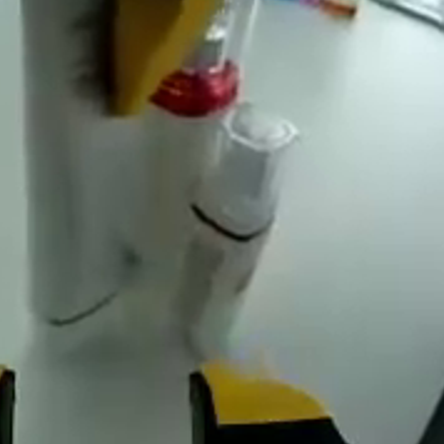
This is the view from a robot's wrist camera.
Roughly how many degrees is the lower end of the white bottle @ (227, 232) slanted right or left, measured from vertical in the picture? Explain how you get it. Ends: lower (192, 355); upper (256, 106)
Result: 14° left
